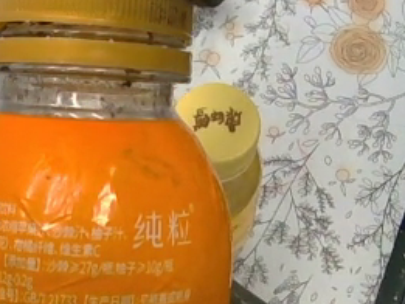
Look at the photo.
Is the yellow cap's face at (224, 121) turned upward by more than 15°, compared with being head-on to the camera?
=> Yes.
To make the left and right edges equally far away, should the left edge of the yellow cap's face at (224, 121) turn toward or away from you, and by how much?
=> Turn it 9° away from me.
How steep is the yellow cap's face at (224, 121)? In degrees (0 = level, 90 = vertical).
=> 1°.
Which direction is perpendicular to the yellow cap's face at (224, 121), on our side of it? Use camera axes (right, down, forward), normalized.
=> [0.12, -0.35, -0.93]
